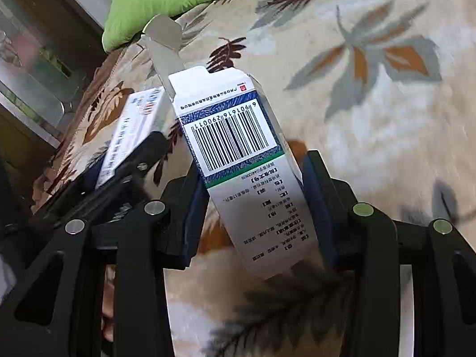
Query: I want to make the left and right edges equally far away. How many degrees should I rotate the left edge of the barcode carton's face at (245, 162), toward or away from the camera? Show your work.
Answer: Normal (right, down, forward): x=0.09, y=0.05, z=-0.99
Result: turn it 7° away from the camera
